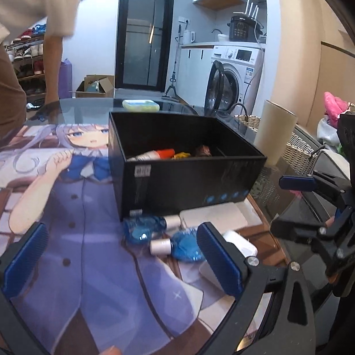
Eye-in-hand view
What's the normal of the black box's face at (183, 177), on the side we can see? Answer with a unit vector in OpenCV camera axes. (0.37, 0.61, -0.70)
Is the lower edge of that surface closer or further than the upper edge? further
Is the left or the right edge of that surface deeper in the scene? right
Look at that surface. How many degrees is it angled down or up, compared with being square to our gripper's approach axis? 21° down
